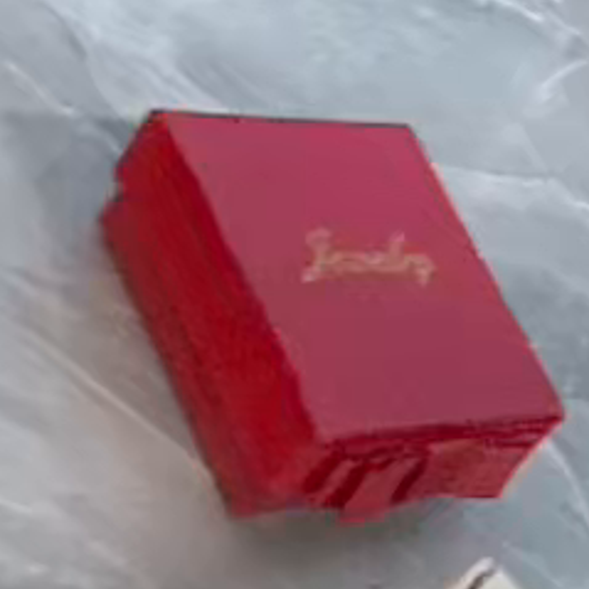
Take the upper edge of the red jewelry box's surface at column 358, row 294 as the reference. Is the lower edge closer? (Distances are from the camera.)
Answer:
yes
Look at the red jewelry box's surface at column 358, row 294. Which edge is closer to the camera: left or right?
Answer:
left
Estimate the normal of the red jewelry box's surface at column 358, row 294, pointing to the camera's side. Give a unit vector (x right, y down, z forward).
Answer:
[0.55, -0.60, -0.58]
